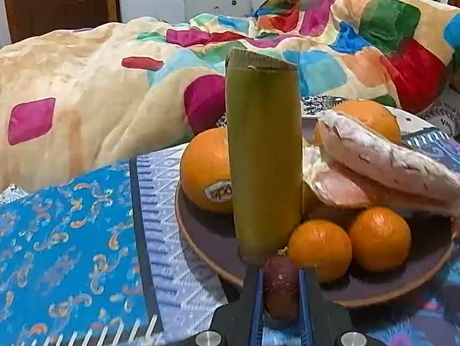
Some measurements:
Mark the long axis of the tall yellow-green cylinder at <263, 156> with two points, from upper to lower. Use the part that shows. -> <262, 48> and <267, 264>
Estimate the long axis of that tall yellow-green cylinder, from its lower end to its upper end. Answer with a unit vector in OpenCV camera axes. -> [-0.07, -0.92, -0.38]
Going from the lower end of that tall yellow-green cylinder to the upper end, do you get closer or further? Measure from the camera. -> closer
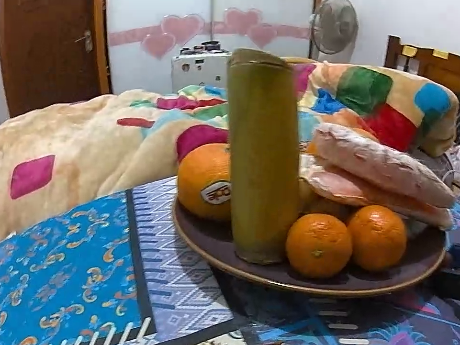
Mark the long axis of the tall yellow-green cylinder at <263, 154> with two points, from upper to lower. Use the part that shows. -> <258, 48> and <266, 263>
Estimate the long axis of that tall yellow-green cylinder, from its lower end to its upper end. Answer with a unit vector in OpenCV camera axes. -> [-0.07, -0.98, -0.17]
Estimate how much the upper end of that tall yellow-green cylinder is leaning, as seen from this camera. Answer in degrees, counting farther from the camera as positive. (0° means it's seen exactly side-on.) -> -8
